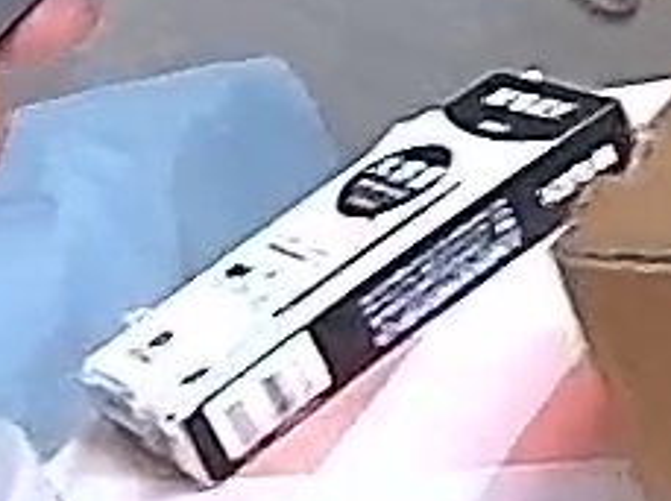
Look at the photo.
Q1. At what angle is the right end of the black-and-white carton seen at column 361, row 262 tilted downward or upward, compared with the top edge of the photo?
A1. Up by 37°.

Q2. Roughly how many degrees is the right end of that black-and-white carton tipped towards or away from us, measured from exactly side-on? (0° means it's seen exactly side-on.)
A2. Away by 22°.

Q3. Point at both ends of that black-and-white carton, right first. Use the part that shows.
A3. column 612, row 81 and column 119, row 453

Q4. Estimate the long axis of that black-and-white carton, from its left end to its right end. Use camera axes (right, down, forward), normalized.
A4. [0.77, -0.52, 0.37]

